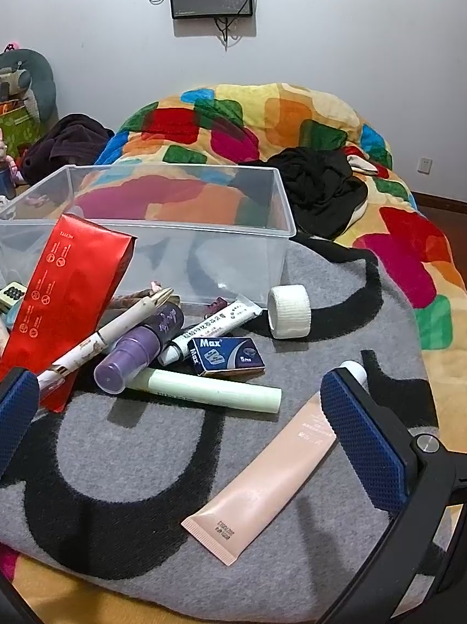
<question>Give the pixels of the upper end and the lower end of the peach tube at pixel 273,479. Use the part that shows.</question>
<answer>333,402 and 205,548</answer>
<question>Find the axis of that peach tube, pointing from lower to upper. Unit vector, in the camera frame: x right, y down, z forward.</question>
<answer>(0.63, -0.50, 0.60)</answer>
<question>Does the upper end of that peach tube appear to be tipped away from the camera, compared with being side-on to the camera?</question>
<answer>Yep.</answer>
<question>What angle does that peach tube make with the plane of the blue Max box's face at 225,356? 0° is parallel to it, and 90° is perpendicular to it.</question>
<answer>15 degrees.</answer>
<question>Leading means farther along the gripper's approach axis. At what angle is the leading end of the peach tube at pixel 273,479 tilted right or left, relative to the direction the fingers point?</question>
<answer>49 degrees right.</answer>
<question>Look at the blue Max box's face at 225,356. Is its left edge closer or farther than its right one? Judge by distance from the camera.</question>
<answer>Closer.</answer>
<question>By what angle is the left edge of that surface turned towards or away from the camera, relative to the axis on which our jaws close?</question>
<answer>19 degrees towards the camera.</answer>
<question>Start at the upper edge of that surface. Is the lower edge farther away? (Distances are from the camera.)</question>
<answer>Nope.</answer>
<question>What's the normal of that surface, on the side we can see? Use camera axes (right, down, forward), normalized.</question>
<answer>(0.42, -0.69, -0.59)</answer>
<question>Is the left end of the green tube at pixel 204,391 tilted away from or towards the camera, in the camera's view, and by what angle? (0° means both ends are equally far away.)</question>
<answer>4 degrees away from the camera.</answer>
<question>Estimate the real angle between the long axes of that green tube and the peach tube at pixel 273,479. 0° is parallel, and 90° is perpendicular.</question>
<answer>58 degrees.</answer>
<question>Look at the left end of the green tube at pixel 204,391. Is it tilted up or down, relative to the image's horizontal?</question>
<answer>Up.</answer>
